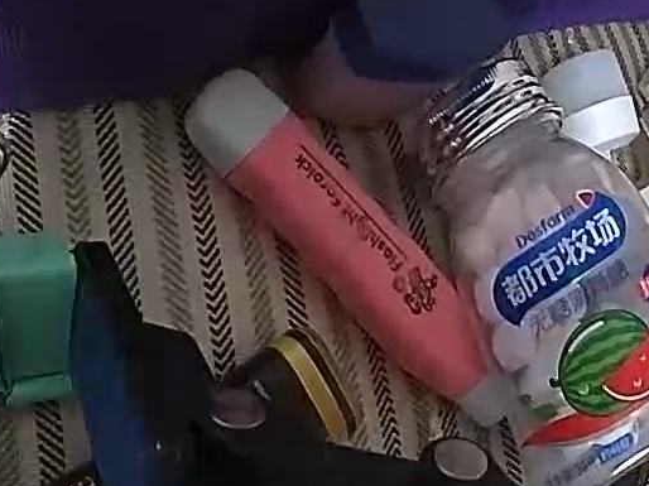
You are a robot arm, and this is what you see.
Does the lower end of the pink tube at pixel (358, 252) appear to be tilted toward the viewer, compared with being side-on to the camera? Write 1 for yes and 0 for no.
0
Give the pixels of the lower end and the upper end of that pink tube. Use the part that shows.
(501, 420) and (204, 89)
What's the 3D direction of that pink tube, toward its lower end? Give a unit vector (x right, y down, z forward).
[0.68, 0.71, 0.18]
